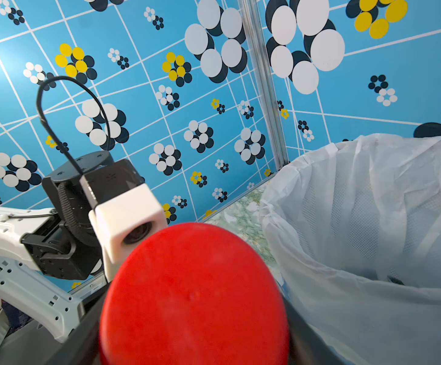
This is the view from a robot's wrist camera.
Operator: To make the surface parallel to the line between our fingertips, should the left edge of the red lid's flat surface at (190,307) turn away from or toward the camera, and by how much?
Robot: Turn it 2° away from the camera.
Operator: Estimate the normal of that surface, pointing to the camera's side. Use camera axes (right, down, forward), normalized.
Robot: x=0.18, y=-0.57, z=-0.81
